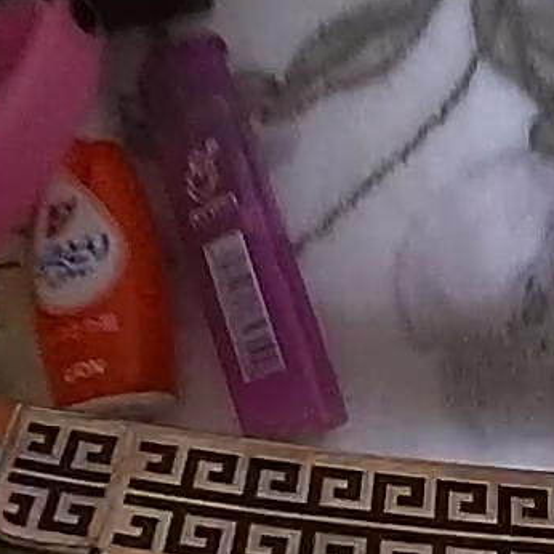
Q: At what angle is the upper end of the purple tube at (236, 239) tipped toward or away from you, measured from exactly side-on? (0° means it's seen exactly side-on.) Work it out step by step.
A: Ends: upper (176, 36); lower (298, 440)
Axis, lower to upper (right, down, forward): (-0.29, -0.91, 0.29)
Result: 21° away.
